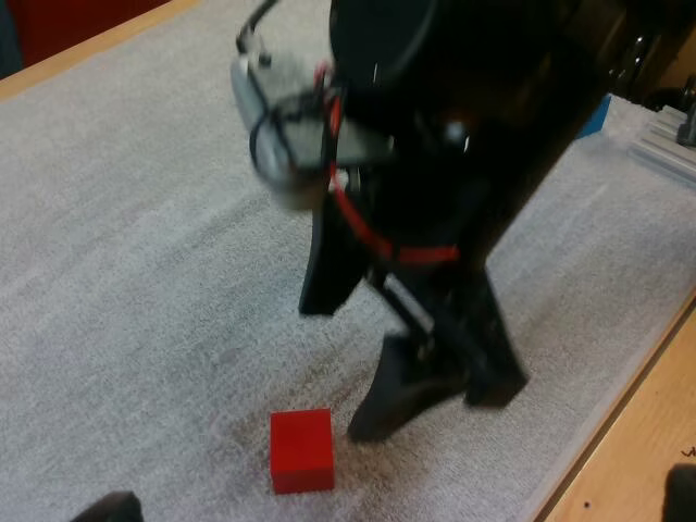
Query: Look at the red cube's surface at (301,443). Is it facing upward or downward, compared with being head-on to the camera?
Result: up
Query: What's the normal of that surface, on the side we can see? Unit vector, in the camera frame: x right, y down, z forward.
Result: (0.02, -0.65, -0.76)
